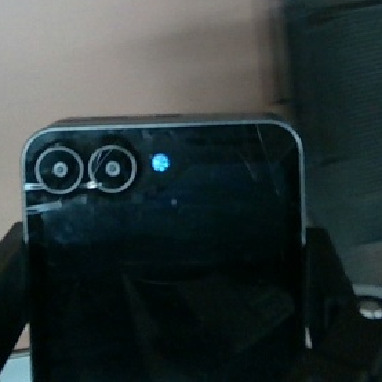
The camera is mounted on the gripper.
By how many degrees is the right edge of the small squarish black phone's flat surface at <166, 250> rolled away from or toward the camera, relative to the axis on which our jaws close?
2° away
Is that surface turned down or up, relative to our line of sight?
down
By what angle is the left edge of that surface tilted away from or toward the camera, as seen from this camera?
2° away
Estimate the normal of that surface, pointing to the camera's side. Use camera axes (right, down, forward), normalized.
[0.01, 0.30, -0.95]
